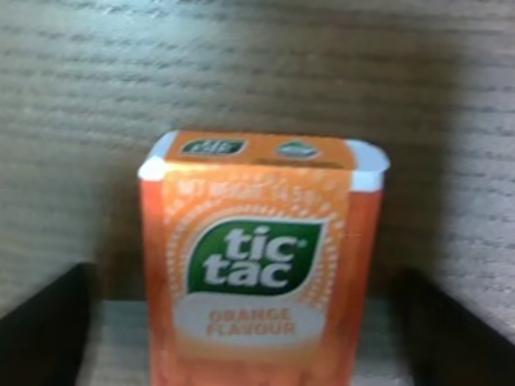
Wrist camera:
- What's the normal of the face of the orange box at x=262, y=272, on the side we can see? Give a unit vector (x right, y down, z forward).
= [0.05, 0.42, -0.91]
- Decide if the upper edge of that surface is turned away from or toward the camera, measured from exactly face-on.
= toward
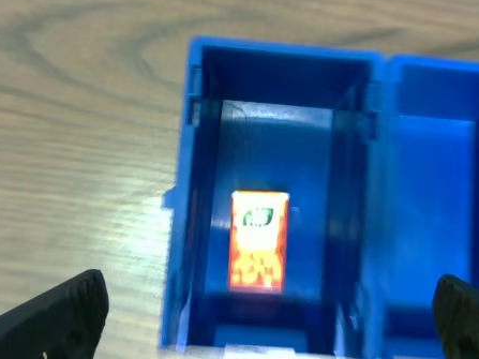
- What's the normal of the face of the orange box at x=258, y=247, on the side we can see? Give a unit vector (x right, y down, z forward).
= [-0.04, -0.08, -1.00]
